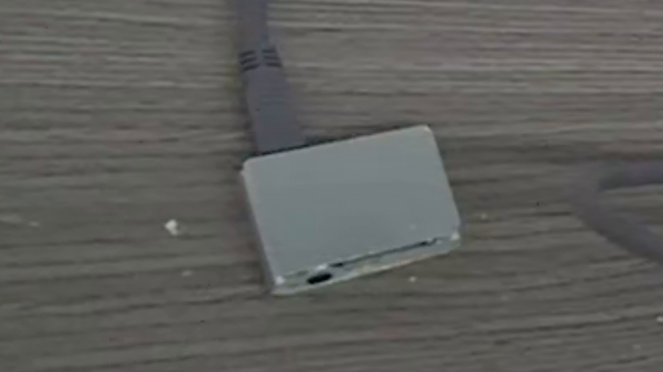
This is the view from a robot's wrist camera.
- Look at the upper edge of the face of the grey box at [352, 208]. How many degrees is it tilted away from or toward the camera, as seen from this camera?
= away by 23 deg
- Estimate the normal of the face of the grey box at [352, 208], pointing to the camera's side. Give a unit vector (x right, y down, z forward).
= (0.03, -0.41, -0.91)
